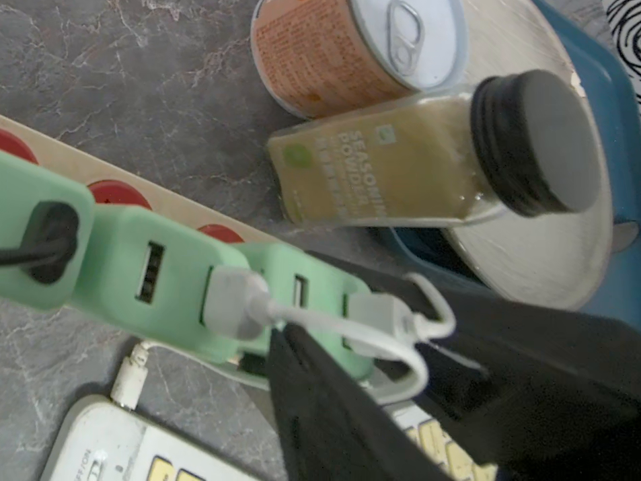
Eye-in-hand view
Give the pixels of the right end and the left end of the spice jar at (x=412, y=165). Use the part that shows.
(x=596, y=137) and (x=275, y=186)
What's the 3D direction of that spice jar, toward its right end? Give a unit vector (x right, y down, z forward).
(0.78, -0.07, -0.63)
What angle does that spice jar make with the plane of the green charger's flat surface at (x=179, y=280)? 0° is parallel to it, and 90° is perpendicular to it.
82 degrees
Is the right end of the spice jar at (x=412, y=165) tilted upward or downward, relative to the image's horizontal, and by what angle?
9 degrees up
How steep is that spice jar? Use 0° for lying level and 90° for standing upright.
85 degrees
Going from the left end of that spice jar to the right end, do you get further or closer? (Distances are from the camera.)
Closer
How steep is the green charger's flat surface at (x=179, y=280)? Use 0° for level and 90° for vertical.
3 degrees
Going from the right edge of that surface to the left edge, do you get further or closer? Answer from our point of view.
Closer
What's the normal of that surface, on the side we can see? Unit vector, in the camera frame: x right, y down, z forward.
(0.71, 0.03, -0.71)
